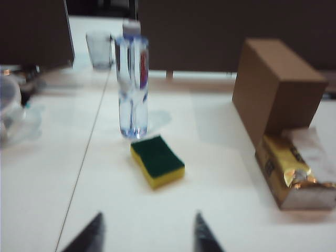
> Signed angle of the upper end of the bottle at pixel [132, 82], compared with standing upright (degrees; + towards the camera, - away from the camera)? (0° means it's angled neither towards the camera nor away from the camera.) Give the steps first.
Ends: upper [130, 21]; lower [134, 138]
Axis, lower to upper (right, down, forward): (0.06, -0.81, -0.58)
Up: (0.06, -0.80, -0.59)
Result: -1
